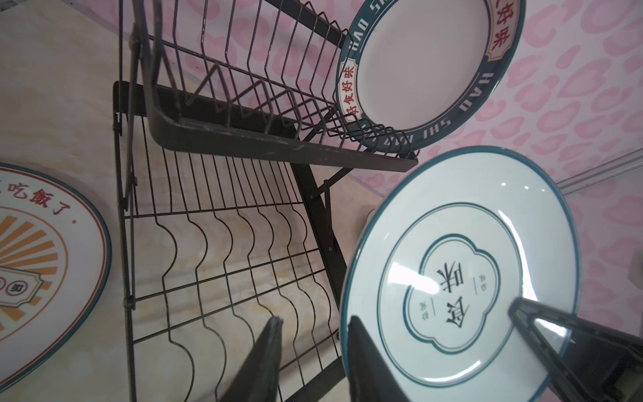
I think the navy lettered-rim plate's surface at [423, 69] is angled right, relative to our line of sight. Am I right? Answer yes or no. No.
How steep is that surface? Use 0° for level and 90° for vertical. 88 degrees.
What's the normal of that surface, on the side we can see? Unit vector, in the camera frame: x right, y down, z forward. x=-0.69, y=0.09, z=-0.72
